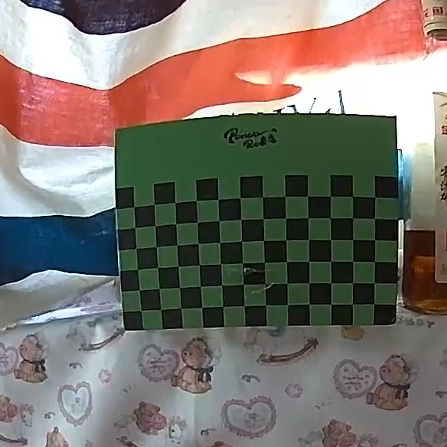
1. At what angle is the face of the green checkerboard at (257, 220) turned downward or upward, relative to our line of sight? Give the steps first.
Normal (right, down, forward): (-0.14, 0.01, -0.99)
Result: 0°
